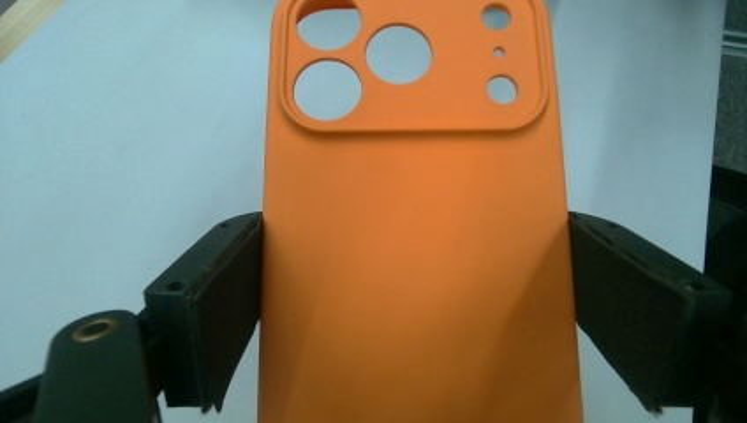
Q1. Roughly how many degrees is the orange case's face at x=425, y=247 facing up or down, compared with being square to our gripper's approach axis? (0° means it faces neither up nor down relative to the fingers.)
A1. 25° up

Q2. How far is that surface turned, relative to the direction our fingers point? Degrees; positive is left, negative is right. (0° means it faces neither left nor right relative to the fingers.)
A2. 0

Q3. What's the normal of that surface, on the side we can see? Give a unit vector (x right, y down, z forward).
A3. x=0.00, y=-0.13, z=-0.99

